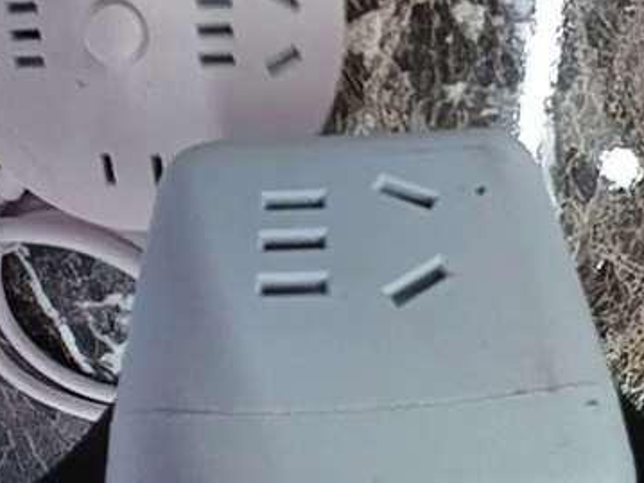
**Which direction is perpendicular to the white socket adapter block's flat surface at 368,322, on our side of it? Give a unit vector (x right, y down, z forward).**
[-0.06, -0.58, -0.81]

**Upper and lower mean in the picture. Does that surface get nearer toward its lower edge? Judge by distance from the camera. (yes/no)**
Yes

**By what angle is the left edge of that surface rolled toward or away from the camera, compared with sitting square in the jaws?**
1° toward

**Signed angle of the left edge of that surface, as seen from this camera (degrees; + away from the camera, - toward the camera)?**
0

